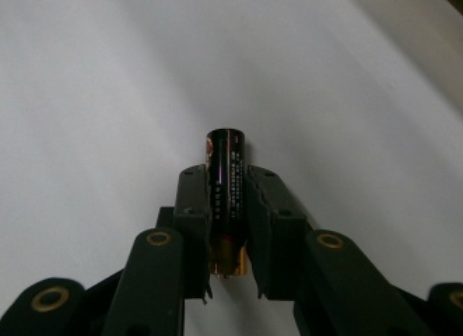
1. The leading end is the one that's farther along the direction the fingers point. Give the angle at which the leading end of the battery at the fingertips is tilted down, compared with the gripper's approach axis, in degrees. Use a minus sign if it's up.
-58
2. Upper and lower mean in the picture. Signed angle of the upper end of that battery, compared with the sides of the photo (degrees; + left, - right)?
2
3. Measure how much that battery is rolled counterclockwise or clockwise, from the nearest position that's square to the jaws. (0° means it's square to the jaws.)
2 degrees counterclockwise.
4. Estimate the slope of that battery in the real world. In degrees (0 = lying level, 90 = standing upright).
2 degrees.
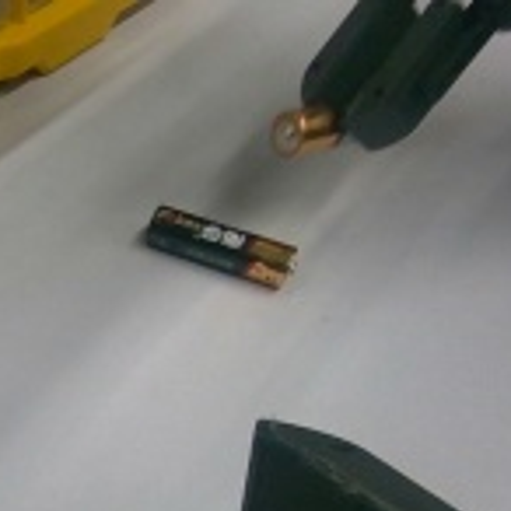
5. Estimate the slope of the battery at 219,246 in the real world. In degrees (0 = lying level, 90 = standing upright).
0 degrees.
